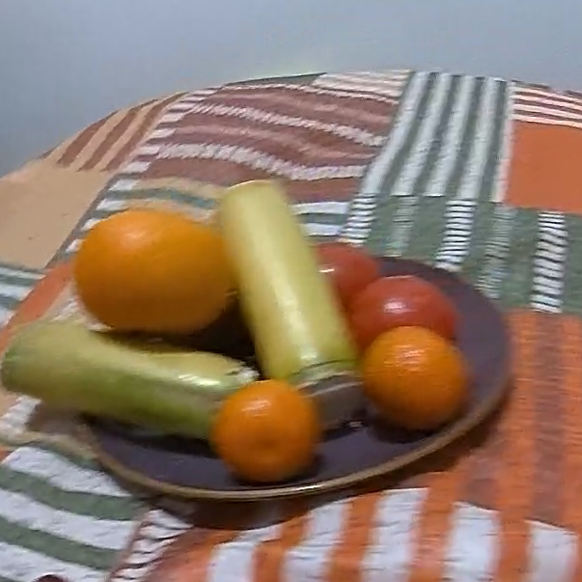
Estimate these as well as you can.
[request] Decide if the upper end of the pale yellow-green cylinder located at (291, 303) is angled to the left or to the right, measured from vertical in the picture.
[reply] To the left.
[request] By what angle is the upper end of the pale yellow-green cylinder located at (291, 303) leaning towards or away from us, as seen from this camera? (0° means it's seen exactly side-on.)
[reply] Away from us by 33°.
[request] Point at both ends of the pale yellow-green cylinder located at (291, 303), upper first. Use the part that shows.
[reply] (242, 183) and (336, 426)
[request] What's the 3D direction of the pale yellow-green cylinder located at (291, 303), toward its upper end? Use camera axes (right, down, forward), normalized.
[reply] (-0.30, -0.79, 0.53)
